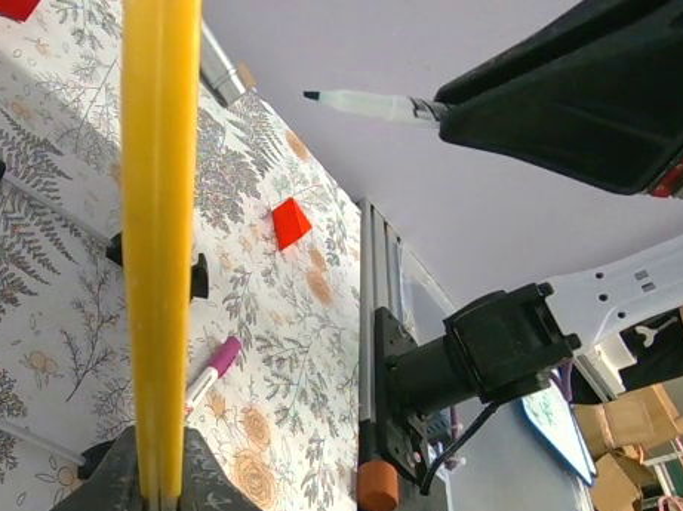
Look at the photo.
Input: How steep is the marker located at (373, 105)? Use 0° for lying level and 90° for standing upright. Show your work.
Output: Ends: right (447, 116); left (302, 94)
Axis, left to right (right, down, forward): x=0.97, y=0.18, z=0.16
Up: x=0.80, y=-0.49, z=-0.34
Result: 39°
